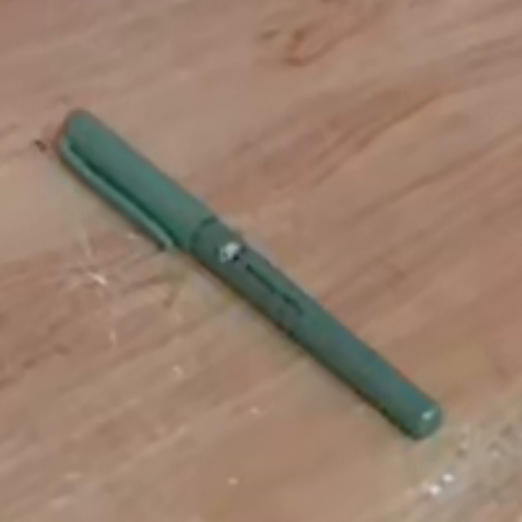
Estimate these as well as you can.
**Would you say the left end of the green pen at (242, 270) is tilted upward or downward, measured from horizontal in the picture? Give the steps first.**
Ends: left (60, 124); right (437, 427)
Result: up

